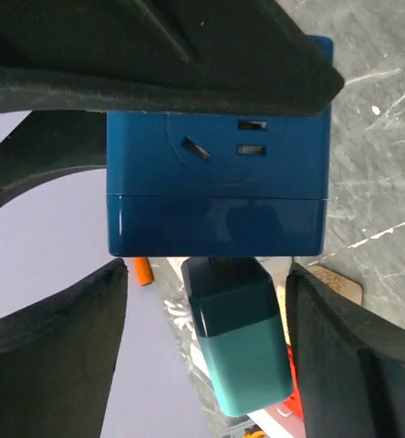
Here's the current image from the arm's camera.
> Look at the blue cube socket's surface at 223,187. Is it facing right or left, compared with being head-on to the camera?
right
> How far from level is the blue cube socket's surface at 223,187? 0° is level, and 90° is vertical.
65 degrees
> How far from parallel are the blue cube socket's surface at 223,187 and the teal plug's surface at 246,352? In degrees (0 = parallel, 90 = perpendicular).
6 degrees
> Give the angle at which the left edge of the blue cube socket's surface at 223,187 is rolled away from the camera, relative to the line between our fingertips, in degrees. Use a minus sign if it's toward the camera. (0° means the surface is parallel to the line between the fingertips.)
-10
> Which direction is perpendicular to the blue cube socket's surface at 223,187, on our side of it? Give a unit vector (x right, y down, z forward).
[0.12, 0.14, -0.98]
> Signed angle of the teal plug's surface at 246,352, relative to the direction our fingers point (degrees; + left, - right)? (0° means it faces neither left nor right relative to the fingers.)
-8
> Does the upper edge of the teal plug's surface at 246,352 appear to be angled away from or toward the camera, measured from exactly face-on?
toward the camera
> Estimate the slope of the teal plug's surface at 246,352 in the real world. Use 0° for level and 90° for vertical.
61 degrees
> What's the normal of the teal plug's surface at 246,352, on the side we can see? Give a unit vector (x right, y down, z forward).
[0.06, 0.22, -0.97]
